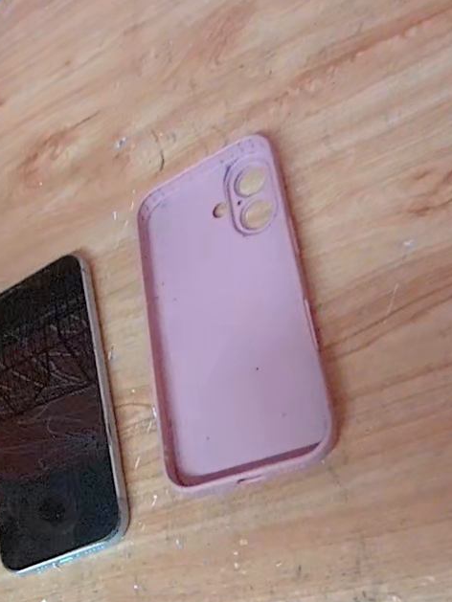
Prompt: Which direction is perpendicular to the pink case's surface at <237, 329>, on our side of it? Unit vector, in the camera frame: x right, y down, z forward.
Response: x=-0.42, y=-0.42, z=-0.81

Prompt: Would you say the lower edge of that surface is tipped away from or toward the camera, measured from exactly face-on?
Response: toward the camera

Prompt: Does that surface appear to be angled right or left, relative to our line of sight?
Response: left

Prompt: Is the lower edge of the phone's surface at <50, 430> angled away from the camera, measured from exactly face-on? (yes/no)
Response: no

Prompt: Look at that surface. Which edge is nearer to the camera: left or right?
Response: the right edge

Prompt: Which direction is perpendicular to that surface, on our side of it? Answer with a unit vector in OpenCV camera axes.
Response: x=-0.41, y=-0.43, z=-0.80

